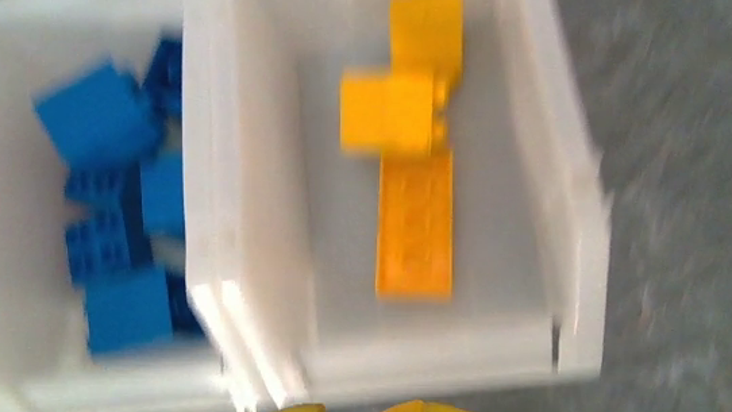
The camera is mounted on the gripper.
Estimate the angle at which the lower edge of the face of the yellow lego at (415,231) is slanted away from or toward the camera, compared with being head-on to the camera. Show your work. Normal (right, down, forward): [-0.19, -0.30, -0.93]
Result: Toward the camera by 15 degrees.
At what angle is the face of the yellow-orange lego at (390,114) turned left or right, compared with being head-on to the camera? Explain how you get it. Normal (right, down, forward): [-0.12, 0.07, -0.99]
Result: Left by 4 degrees.
